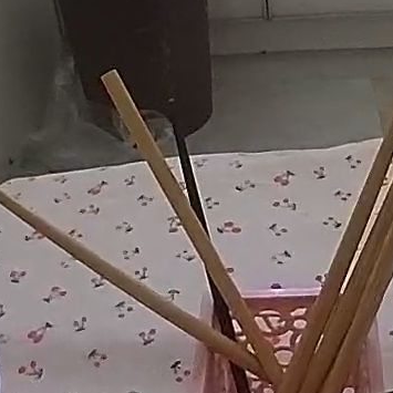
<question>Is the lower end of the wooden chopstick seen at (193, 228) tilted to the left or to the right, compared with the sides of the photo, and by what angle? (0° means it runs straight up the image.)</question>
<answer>29° right</answer>
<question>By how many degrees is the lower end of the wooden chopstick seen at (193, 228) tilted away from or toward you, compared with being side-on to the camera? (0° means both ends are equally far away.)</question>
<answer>7° away</answer>
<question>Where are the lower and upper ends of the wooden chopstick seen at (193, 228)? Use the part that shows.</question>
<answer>(282, 381) and (108, 72)</answer>
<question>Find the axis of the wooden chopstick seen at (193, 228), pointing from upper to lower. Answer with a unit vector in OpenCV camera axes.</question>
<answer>(0.48, 0.87, 0.08)</answer>
